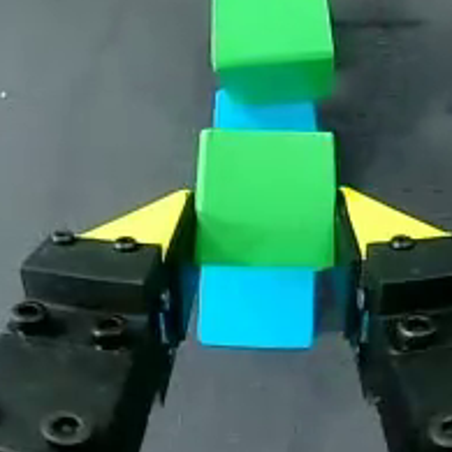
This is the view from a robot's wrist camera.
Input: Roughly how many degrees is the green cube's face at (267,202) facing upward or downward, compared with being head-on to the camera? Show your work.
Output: Normal (right, down, forward): x=-0.10, y=-0.10, z=-0.99
Result: Up by 8°.
